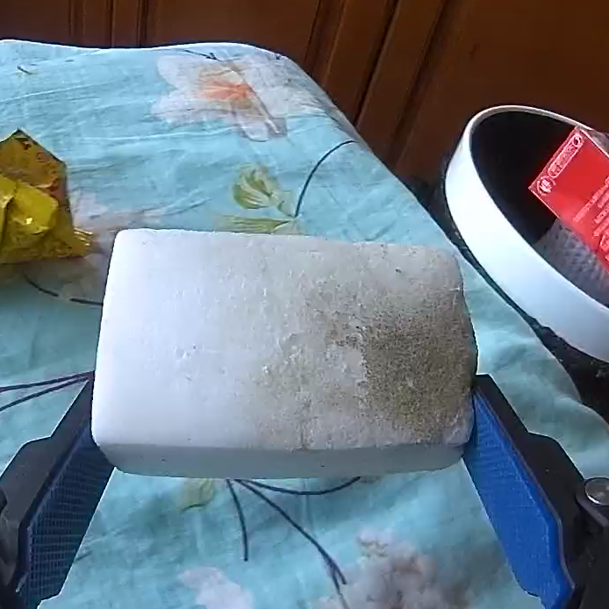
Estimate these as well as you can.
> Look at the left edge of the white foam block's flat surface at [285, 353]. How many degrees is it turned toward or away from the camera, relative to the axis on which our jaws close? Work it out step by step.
Normal (right, down, forward): [0.16, -0.39, -0.91]
Line between the fingertips: [1.00, 0.00, 0.03]
Result: Toward by 7 degrees
